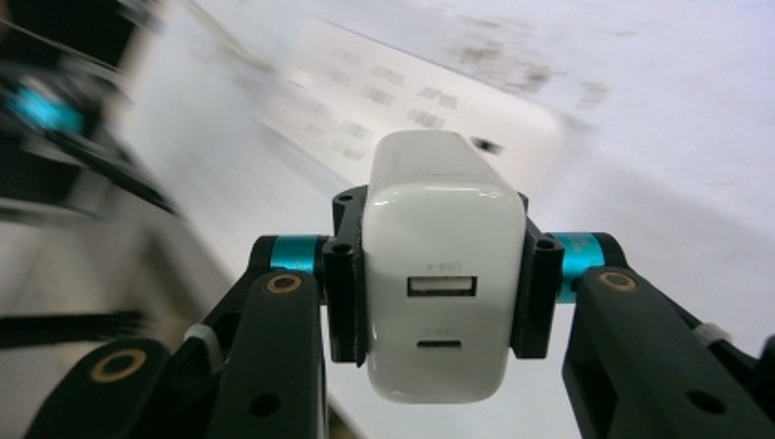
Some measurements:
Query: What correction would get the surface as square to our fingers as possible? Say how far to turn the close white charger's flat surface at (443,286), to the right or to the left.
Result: Turn it to the right by 1 deg.
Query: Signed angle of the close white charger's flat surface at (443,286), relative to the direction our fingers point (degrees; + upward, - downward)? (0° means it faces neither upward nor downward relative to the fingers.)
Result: -2
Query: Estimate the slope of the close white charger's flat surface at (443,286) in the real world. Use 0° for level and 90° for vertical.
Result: 42 deg.
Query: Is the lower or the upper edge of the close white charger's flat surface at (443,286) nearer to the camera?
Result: The upper edge.
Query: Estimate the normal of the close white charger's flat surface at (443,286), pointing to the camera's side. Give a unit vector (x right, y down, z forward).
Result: [-0.02, 0.33, -0.94]
